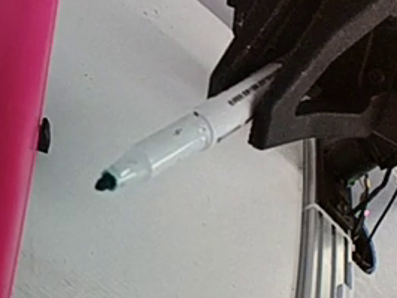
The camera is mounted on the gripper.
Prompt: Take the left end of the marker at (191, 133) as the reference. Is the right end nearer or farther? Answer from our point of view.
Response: farther

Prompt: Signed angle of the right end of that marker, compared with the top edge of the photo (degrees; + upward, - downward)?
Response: 32

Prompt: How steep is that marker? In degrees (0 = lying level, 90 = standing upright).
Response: 14°

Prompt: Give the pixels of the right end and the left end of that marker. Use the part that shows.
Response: (283, 73) and (97, 190)

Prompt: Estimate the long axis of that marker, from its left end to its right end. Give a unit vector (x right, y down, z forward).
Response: x=0.61, y=-0.39, z=0.69

